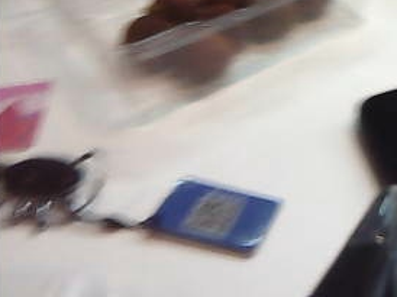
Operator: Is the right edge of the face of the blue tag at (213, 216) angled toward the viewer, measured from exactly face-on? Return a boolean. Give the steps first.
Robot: Normal (right, down, forward): x=-0.12, y=-0.73, z=-0.67
Result: true
